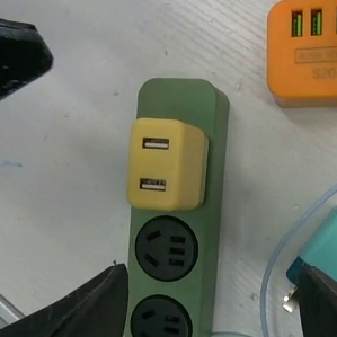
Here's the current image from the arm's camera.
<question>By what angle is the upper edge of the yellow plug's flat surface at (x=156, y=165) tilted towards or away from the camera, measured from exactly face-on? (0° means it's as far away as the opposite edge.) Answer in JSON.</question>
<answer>{"direction": "away", "degrees": 3}</answer>
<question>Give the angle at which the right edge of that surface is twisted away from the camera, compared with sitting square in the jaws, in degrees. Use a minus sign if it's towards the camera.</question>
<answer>-14</answer>
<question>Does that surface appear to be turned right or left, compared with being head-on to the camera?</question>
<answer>left</answer>
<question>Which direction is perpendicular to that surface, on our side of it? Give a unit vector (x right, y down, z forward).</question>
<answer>[-0.35, -0.04, -0.94]</answer>
